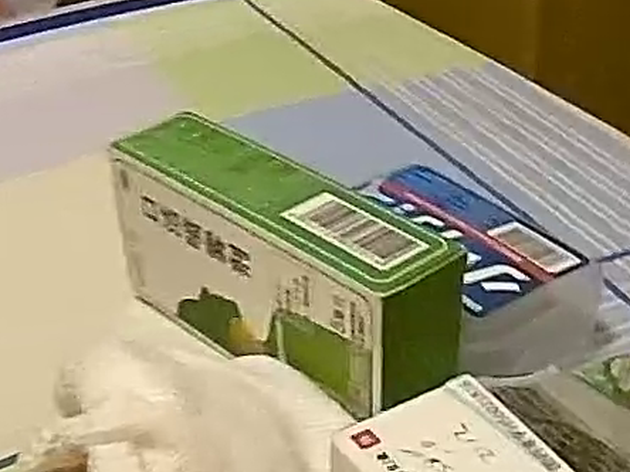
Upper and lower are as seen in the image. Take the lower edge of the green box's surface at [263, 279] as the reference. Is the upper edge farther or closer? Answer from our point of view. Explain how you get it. Normal (right, down, forward): (-0.73, 0.38, -0.57)
Result: Closer
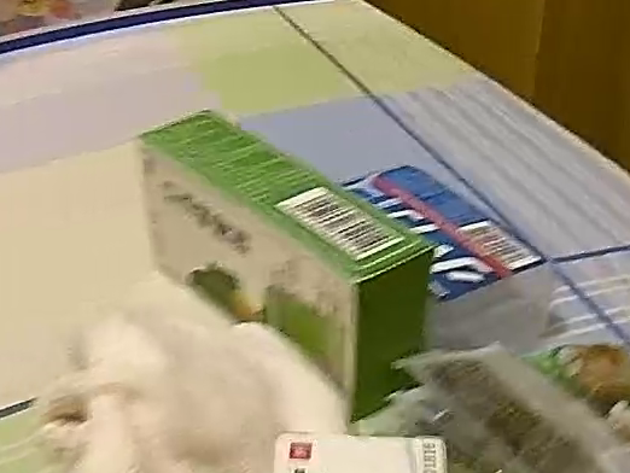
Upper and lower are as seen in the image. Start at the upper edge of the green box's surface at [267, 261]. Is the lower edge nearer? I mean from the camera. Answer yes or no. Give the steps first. Normal (right, down, forward): (-0.77, 0.35, -0.54)
Result: No
